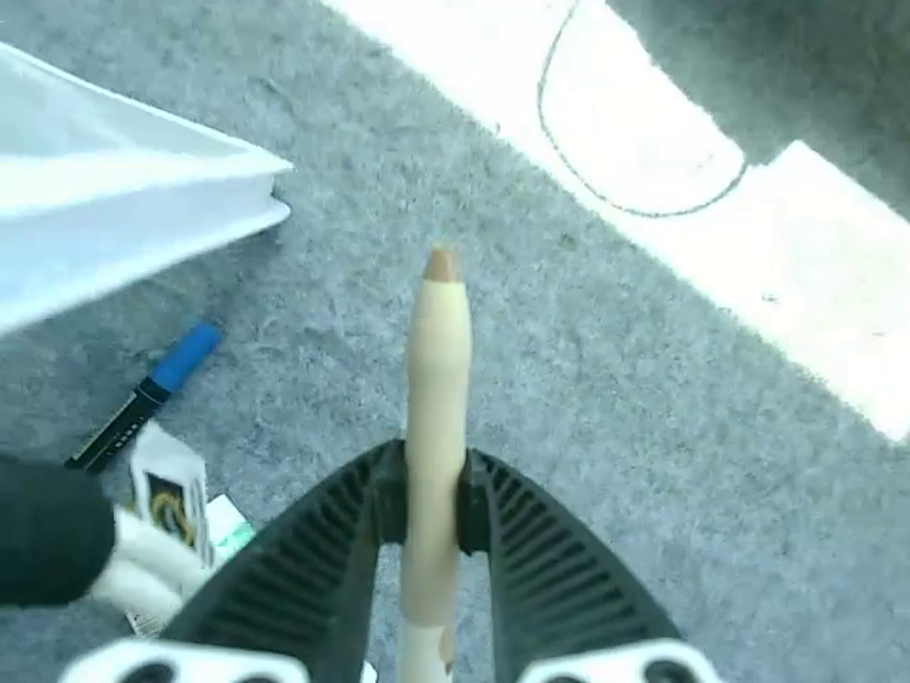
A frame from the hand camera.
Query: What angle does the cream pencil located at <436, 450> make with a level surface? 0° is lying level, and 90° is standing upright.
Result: 25°
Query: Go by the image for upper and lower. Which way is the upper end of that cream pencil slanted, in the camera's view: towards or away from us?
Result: Towards us
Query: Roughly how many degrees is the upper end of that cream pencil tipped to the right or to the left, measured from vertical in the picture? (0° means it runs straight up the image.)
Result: To the right by 3°
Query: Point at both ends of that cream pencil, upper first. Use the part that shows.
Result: <447, 245> and <424, 682>
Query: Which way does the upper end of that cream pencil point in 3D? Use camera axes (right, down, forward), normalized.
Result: x=0.06, y=-0.95, z=-0.31
